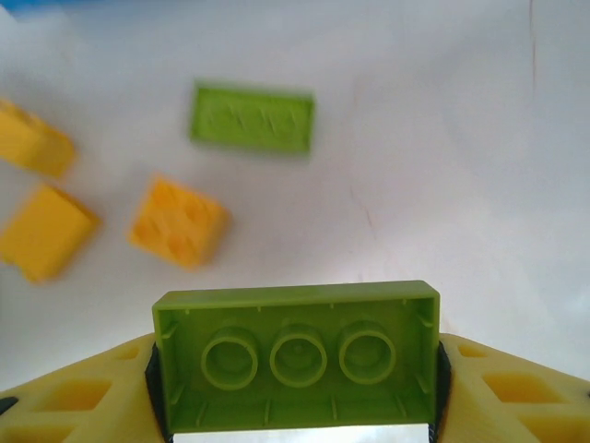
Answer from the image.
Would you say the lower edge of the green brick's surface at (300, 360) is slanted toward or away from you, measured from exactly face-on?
away
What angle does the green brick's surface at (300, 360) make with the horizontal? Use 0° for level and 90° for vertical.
14°
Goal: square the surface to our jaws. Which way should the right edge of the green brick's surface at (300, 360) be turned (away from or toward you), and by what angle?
turn it 1° toward me
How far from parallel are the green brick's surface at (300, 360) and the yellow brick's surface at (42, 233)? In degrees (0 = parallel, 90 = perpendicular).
13°
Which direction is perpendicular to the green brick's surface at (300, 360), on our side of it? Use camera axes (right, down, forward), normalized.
x=0.00, y=0.14, z=-0.99
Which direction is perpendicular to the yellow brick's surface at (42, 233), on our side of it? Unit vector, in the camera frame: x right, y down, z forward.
x=0.05, y=-0.09, z=-0.99
